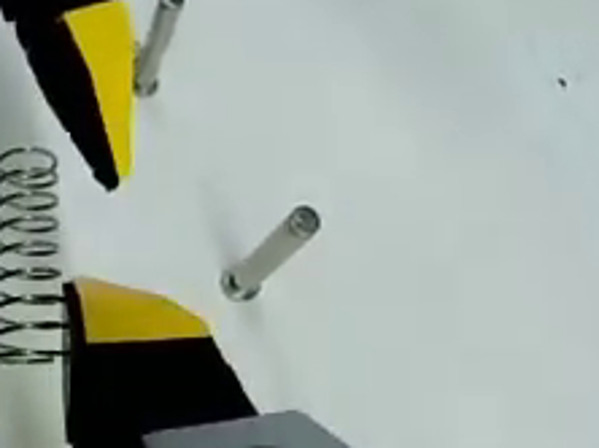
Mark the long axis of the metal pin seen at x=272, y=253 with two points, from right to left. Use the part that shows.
x=315, y=210 and x=227, y=295
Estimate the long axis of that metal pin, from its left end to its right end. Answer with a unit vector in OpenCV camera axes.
[0.46, -0.46, -0.76]
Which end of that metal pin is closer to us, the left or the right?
right
